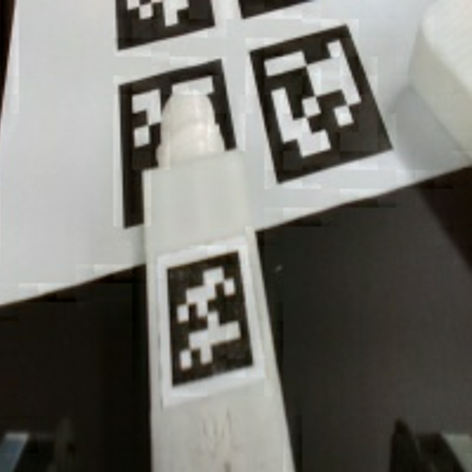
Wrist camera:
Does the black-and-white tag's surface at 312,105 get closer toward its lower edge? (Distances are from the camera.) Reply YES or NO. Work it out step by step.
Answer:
Normal (right, down, forward): x=0.01, y=-0.61, z=-0.79
Result: YES
